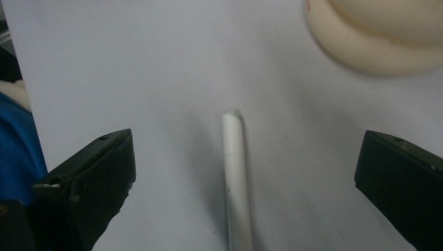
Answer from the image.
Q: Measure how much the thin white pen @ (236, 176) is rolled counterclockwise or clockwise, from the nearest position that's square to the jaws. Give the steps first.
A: Ends: upper (231, 111); lower (241, 250)
Axis, lower to upper (right, down, forward): (-0.06, -0.96, 0.26)
Fingers: (-0.01, -0.31, 0.95)
Result: counterclockwise by 4°
